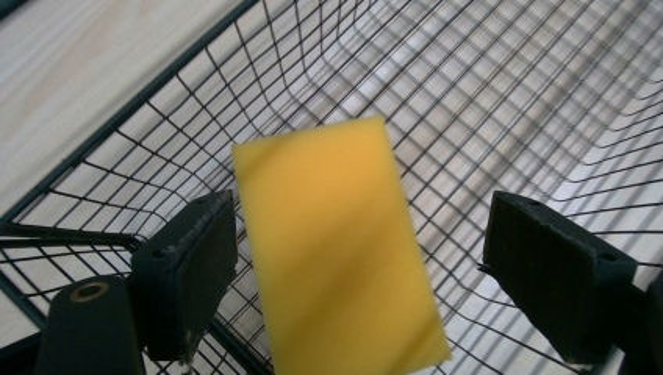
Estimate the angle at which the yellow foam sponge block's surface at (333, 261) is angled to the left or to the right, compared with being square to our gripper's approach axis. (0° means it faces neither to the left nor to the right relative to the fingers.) 2 deg right
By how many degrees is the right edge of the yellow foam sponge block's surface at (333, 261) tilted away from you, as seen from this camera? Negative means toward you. 2
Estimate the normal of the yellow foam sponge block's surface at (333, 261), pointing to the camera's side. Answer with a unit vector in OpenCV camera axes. (0.02, -0.20, -0.98)
